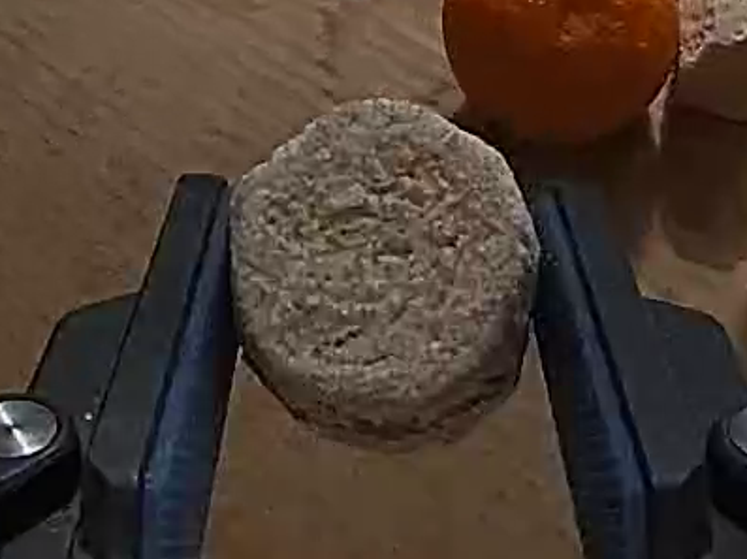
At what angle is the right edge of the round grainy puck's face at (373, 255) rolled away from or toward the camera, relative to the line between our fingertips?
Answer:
6 deg toward.
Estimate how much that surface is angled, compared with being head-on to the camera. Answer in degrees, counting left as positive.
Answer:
6
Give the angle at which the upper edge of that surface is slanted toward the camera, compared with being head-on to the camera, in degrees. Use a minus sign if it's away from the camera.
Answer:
-14
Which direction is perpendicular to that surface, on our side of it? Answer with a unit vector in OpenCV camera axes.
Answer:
(-0.10, -0.23, -0.97)
